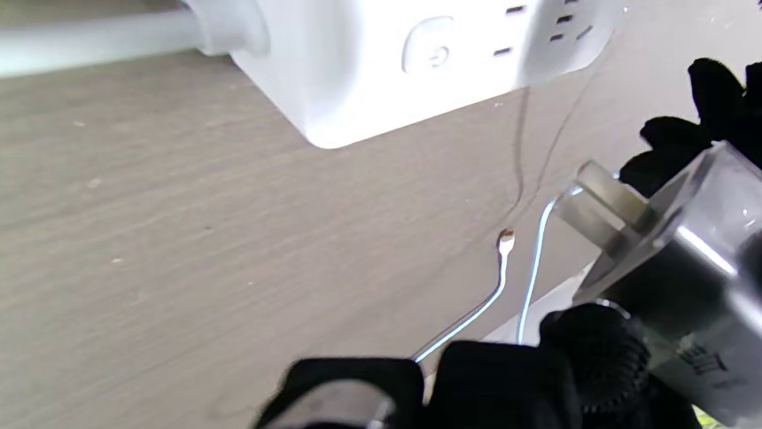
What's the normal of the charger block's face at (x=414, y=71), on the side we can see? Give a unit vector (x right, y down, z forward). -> [0.55, 0.67, -0.50]
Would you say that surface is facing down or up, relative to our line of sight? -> Down.
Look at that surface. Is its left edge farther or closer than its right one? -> Closer.
